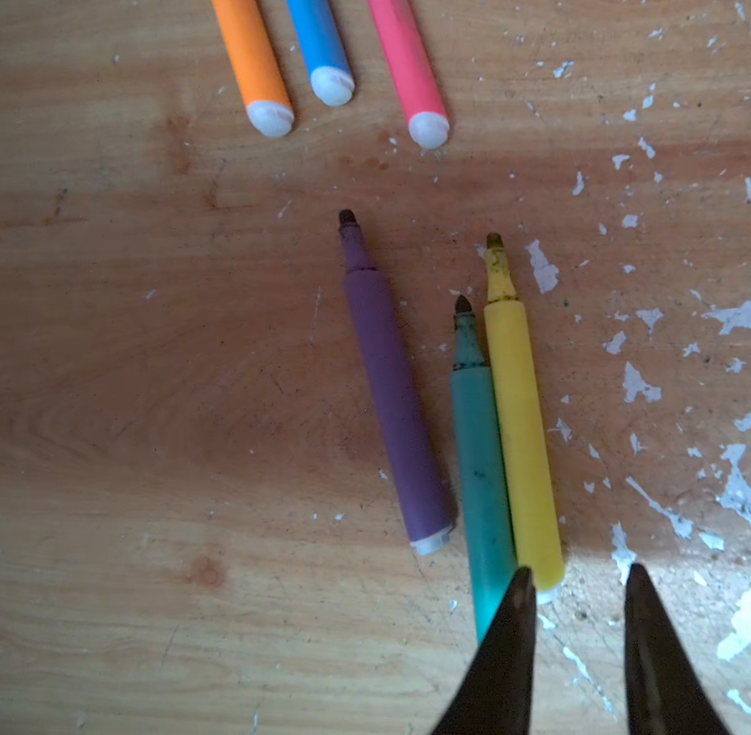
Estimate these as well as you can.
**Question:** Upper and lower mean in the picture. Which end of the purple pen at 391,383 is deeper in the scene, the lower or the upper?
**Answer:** Upper.

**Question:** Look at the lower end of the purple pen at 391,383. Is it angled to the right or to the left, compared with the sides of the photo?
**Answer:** Right.

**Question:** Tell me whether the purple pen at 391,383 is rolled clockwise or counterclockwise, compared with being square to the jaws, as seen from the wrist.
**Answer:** CCW.

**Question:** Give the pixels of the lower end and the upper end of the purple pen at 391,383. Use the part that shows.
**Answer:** 436,551 and 345,209

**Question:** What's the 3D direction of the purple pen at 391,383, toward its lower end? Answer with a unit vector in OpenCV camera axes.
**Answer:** x=0.25, y=0.95, z=-0.17

